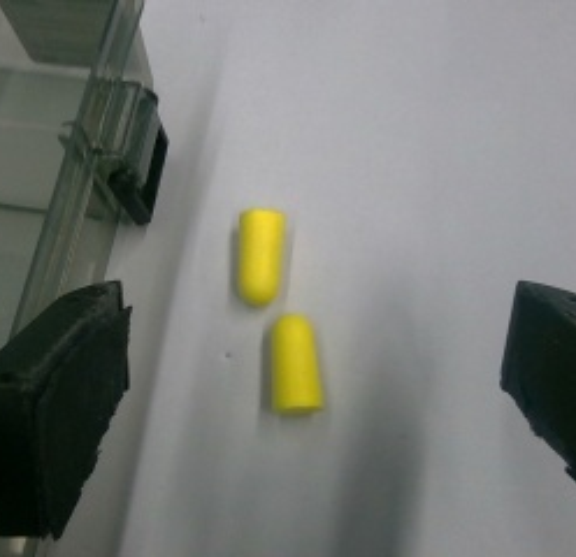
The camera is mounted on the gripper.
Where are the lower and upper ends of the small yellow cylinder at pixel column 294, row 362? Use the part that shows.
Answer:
column 298, row 412 and column 291, row 314
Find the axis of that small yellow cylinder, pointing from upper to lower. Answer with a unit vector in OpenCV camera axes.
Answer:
(0.06, 0.90, -0.44)
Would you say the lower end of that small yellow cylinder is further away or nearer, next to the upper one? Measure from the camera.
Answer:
nearer
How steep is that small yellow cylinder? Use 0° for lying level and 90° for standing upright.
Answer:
9 degrees
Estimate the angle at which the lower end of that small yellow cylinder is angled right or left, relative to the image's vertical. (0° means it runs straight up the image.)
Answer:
4 degrees right
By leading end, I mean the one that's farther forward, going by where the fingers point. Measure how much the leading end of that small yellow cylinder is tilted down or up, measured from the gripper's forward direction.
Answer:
46 degrees up
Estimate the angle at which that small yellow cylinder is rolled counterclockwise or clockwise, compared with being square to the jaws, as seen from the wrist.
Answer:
4 degrees counterclockwise
